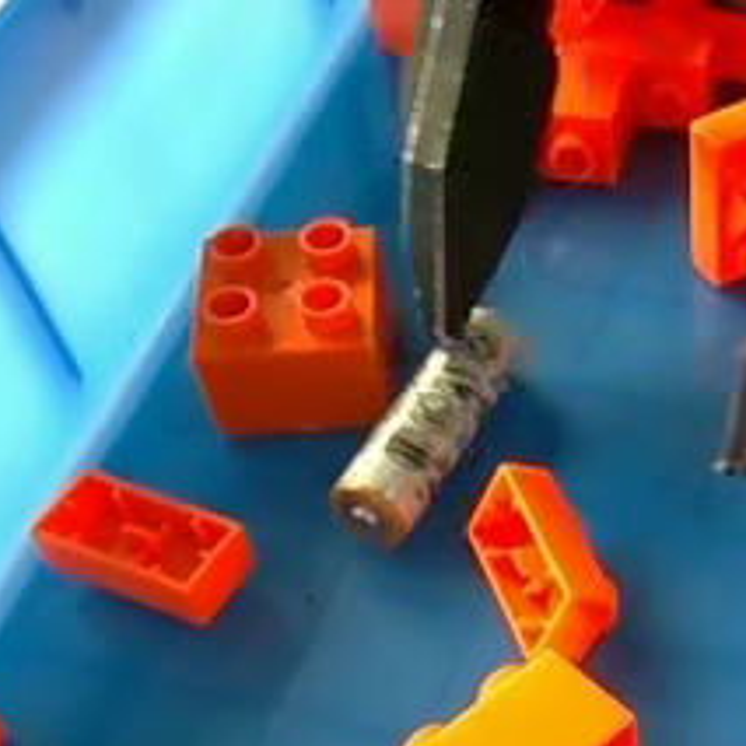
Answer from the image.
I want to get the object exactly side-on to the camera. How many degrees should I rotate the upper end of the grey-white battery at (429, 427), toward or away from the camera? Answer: Turn it toward the camera by 38°.
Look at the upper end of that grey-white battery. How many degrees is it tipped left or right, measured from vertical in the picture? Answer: Right by 36°.
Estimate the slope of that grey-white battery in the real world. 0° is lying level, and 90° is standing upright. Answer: 3°.
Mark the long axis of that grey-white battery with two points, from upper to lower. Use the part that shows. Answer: (505, 323) and (354, 531)
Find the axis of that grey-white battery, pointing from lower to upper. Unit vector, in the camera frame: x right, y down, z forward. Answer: (0.50, -0.62, 0.61)
